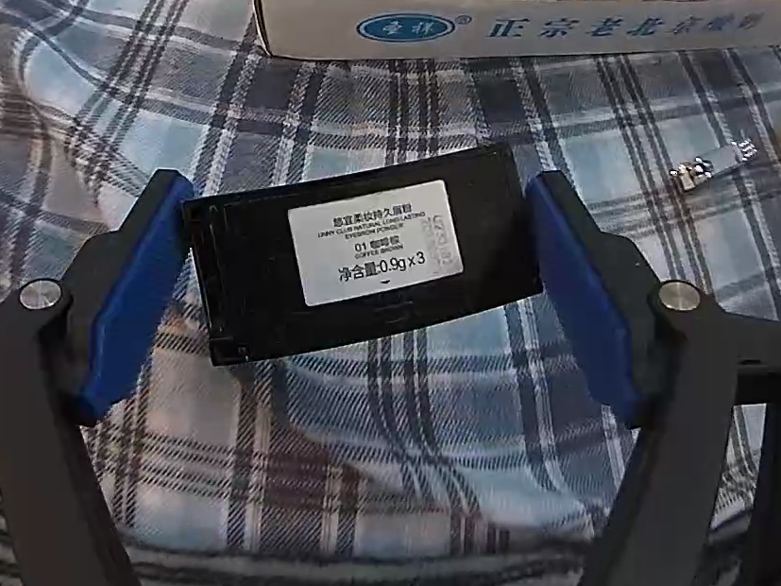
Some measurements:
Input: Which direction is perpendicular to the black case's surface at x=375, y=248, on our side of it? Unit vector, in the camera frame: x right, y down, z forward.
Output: [0.12, 0.07, -0.99]
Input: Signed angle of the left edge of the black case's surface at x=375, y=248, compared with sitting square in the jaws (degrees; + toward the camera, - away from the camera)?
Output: 3
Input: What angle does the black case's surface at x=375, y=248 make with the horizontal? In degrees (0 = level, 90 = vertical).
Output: 16 deg
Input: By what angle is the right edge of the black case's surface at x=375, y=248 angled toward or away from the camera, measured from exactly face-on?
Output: away from the camera by 5 deg
